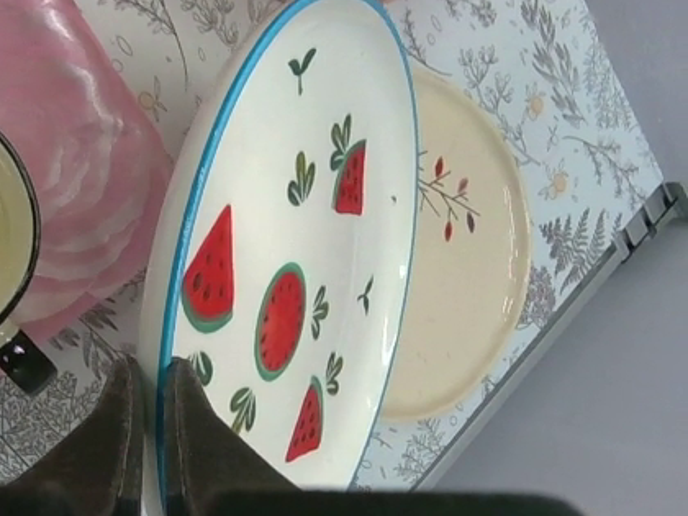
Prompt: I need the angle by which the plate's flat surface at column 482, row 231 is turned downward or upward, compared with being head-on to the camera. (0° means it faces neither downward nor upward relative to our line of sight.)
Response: 2° up.

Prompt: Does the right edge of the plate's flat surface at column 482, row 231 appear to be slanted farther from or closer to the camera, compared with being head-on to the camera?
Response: Farther.

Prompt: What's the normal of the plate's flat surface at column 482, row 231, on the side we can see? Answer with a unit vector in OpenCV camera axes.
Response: x=0.60, y=0.00, z=-0.80

